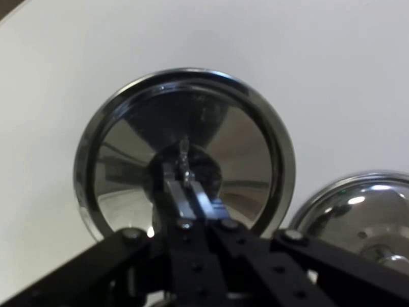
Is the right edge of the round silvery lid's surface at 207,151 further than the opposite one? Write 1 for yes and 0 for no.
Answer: 1
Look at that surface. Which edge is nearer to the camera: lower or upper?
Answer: The upper edge.
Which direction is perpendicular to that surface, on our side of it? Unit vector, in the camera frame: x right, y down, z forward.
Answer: [0.18, 0.22, -0.96]
